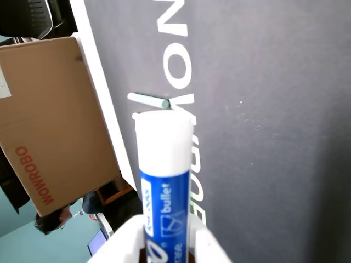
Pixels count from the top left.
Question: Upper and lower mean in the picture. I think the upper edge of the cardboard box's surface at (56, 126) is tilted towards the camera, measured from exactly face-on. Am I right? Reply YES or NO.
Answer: YES

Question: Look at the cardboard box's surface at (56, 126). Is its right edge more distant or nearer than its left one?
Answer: more distant

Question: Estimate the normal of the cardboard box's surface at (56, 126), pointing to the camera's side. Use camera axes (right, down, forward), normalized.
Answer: x=0.65, y=0.24, z=-0.72

